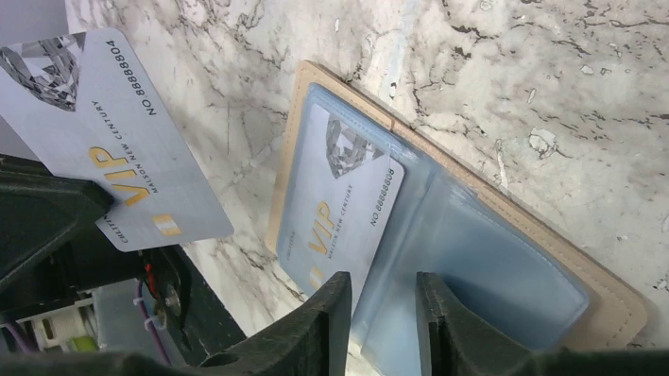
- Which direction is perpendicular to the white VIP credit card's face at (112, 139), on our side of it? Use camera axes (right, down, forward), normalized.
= (-0.07, 0.58, -0.81)
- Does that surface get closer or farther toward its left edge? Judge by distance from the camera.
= farther
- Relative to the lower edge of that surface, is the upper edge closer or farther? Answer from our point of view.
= closer
